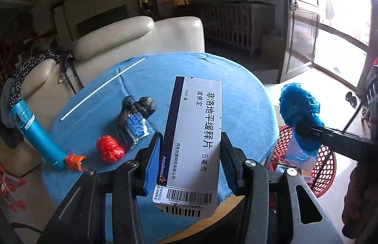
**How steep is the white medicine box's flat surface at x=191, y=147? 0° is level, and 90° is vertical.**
18 degrees.

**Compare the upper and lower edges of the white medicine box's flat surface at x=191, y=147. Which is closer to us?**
Lower.

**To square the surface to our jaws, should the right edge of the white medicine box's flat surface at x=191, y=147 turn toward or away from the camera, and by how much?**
Turn it 1 degree away from the camera.

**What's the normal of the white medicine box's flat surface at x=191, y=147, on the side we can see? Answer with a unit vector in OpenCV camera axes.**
[0.00, -0.44, -0.90]

